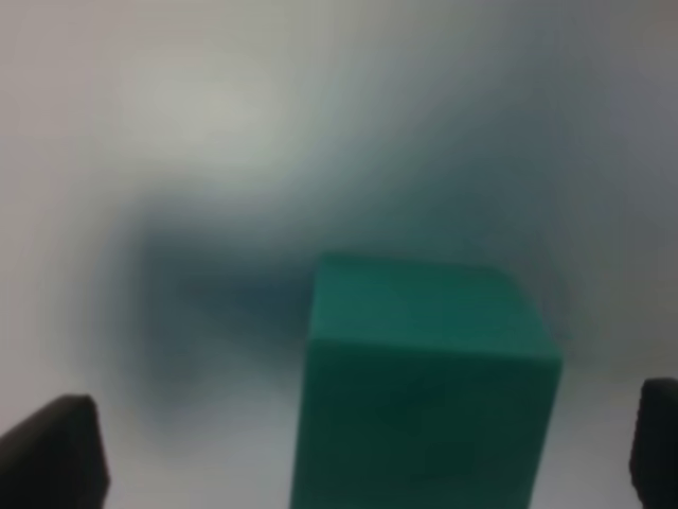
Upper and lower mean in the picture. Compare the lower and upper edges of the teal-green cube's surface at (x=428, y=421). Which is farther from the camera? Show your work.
Normal (right, down, forward): x=-0.02, y=0.30, z=-0.95
Result: Lower

